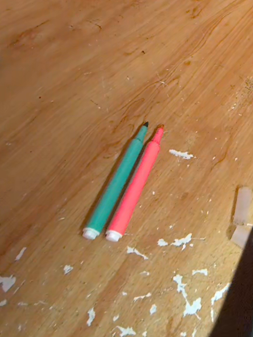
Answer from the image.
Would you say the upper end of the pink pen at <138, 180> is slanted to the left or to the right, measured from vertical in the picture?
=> Right.
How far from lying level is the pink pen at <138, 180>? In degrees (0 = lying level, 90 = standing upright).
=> 0 deg.
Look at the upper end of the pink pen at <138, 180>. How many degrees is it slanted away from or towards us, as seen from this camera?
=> 21 deg away.
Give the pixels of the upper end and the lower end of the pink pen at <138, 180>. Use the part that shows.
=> <162, 127> and <112, 241>
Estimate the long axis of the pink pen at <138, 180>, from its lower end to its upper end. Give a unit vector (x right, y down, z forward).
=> (0.37, -0.86, 0.36)
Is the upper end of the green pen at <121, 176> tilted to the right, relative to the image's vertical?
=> Yes.
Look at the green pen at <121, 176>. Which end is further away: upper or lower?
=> Upper.
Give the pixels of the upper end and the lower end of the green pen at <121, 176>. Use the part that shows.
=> <148, 122> and <89, 239>
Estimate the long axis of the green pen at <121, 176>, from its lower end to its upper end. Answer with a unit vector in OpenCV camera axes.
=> (0.39, -0.86, 0.33)
